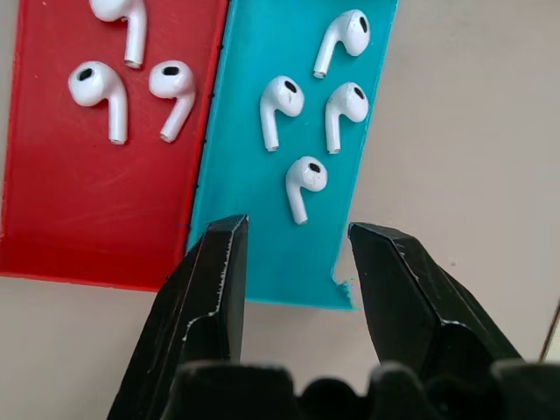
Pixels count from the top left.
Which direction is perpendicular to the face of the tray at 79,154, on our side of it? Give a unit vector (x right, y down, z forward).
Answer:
x=0.19, y=0.17, z=-0.97
